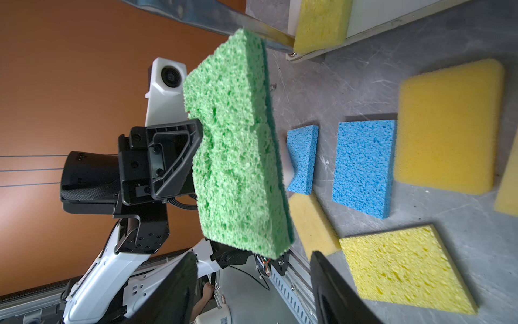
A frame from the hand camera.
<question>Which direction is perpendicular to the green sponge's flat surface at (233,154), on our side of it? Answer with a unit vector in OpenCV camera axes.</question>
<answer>x=-0.64, y=0.13, z=-0.76</answer>
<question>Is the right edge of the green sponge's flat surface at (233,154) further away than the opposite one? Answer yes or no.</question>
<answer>no</answer>
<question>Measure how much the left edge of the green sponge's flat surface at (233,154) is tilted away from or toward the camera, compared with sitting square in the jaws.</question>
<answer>42 degrees away from the camera</answer>
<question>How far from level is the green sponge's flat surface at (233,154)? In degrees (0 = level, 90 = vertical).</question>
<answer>19 degrees</answer>
